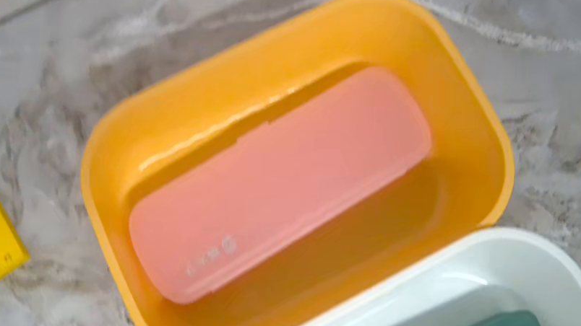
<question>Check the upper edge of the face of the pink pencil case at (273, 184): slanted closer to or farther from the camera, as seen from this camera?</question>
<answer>Farther from the camera.</answer>
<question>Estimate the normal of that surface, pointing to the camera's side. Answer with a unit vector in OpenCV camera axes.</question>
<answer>(0.13, -0.33, -0.94)</answer>
